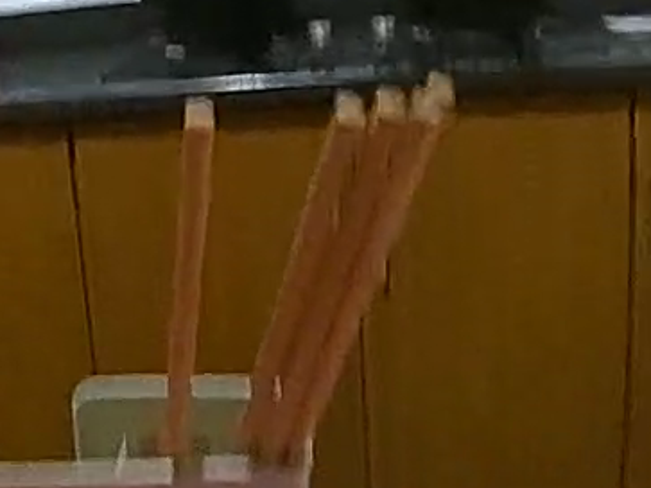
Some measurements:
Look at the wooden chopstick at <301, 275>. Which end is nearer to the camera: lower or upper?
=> Upper.
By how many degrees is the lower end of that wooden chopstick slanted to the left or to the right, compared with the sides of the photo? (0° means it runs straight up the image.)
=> 18 degrees left.
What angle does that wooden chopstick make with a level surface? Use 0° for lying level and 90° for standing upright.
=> 62 degrees.
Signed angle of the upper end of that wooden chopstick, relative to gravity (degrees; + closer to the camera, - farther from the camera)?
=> 23
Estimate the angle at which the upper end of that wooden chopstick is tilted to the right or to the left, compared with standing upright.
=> 17 degrees right.
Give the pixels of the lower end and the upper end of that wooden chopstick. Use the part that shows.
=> <244, 454> and <358, 95>
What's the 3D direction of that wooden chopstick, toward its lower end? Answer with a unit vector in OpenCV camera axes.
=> [-0.25, 0.77, 0.59]
